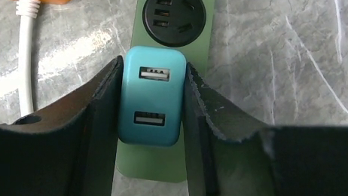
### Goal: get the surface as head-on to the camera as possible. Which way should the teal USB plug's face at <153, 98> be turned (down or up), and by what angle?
turn it up by 5°

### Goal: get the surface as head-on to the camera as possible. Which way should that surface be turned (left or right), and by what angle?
turn it left by 2°

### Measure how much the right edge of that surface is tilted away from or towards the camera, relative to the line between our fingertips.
away from the camera by 4°

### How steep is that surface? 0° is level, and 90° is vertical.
1°

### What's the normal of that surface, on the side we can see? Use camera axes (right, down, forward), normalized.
[0.10, 0.08, -0.99]

